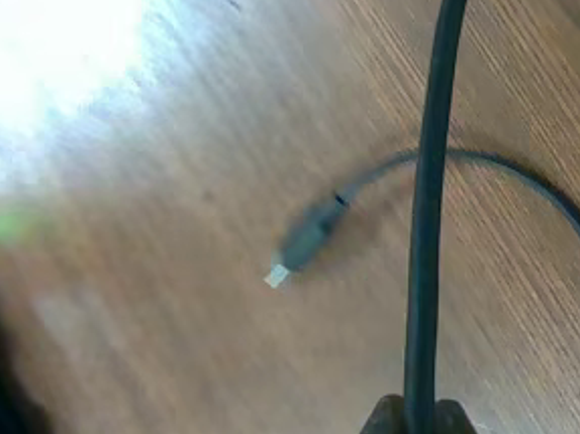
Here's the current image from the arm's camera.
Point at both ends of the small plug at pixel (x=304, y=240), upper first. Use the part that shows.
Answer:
(x=338, y=196) and (x=270, y=286)
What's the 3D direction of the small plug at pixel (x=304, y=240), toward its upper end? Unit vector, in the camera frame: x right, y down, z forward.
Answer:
(0.54, -0.74, -0.40)
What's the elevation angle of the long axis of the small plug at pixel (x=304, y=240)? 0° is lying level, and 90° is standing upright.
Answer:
1 deg.
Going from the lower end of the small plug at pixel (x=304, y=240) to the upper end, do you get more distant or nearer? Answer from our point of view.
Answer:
Nearer.
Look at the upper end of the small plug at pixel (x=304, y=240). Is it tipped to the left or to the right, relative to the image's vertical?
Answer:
Right.
